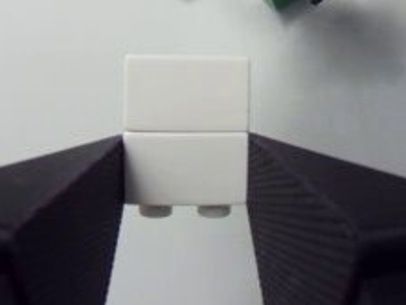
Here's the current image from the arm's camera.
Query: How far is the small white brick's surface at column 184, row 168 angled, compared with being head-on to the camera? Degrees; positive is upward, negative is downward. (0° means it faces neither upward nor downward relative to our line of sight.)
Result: -11
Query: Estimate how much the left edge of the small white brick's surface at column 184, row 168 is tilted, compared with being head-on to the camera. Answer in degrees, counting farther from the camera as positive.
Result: 0
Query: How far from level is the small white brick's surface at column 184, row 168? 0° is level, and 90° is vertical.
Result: 28 deg
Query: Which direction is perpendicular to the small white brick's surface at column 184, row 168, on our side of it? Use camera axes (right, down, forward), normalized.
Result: x=0.05, y=0.16, z=-0.99
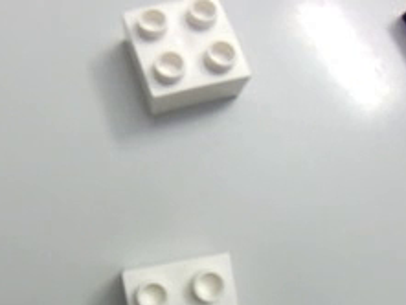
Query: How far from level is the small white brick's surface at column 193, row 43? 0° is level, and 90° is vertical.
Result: 1 deg
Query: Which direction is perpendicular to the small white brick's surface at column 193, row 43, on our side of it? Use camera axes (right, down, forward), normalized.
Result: x=0.14, y=-0.19, z=-0.97
